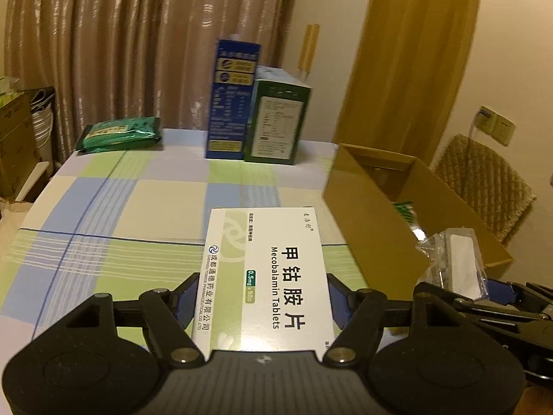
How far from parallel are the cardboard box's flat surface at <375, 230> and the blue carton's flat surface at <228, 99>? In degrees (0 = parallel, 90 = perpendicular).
87°.

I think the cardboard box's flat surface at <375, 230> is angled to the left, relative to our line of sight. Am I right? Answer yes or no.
Yes.

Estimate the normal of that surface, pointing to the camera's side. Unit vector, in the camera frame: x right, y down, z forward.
(-0.97, -0.01, -0.25)

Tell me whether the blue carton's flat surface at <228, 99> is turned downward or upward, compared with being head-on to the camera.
Down.

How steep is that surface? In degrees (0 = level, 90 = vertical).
90°.

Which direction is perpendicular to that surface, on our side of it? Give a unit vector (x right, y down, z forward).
(0.24, 0.61, -0.76)

